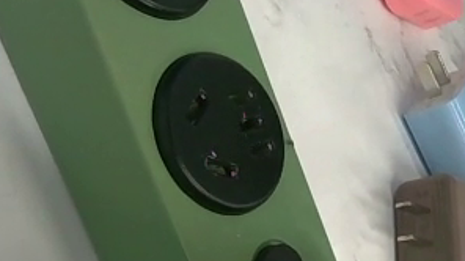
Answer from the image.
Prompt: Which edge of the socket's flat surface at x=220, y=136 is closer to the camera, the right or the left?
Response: The left edge.

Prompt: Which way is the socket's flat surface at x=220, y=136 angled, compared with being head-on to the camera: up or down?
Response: Up.

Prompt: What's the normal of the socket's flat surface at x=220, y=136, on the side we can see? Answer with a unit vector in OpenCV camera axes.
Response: [0.67, -0.29, -0.68]

